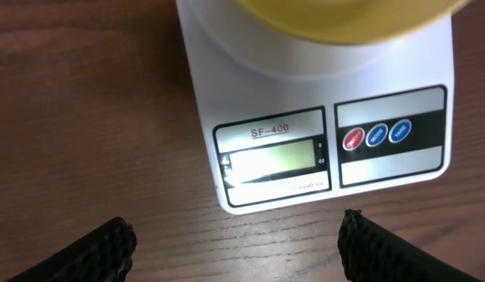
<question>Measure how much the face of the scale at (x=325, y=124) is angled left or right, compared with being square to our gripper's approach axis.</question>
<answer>2° right</answer>
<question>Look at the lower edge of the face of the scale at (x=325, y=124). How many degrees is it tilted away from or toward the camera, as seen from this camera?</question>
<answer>12° away from the camera</answer>
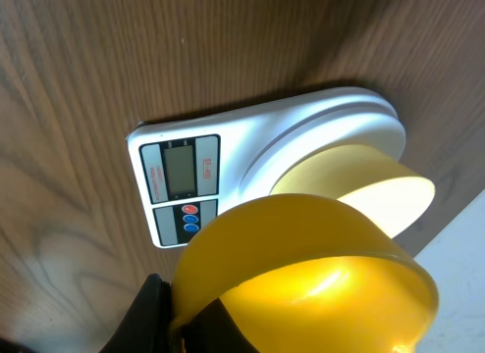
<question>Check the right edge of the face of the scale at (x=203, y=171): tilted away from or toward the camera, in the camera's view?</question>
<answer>Away from the camera</answer>
